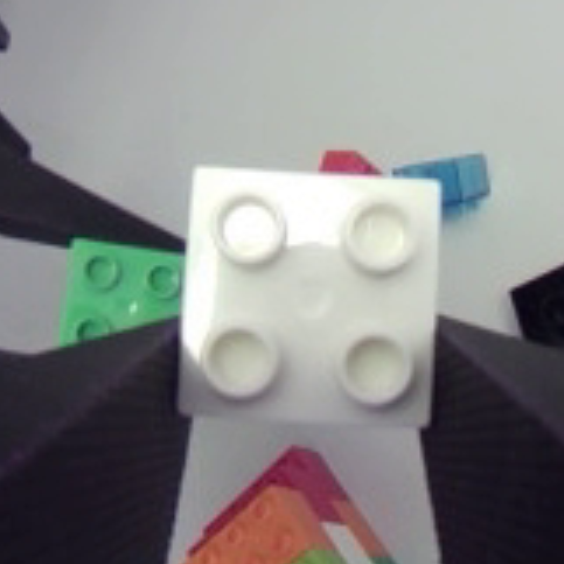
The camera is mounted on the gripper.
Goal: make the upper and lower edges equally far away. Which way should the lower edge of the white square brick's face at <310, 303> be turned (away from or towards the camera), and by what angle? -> turn it towards the camera by 2 deg
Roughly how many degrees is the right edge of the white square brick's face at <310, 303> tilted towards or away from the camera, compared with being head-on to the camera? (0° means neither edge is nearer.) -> away from the camera by 4 deg
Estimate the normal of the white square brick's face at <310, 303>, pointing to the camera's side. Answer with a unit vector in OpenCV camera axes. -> (0.04, 0.01, -1.00)
